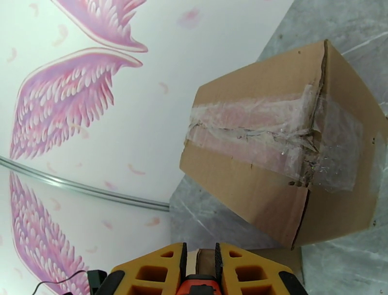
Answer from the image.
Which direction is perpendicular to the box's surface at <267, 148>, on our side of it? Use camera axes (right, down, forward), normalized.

[-0.92, -0.22, -0.34]

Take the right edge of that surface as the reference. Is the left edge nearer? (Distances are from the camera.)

No

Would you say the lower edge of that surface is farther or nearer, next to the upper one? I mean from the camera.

Nearer

